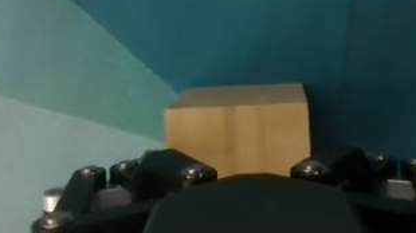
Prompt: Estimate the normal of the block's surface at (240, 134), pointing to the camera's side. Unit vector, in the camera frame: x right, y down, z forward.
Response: (-0.10, 0.20, -0.98)

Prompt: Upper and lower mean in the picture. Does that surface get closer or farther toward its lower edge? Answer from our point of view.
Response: farther

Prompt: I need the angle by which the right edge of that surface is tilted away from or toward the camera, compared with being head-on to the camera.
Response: toward by 3 deg

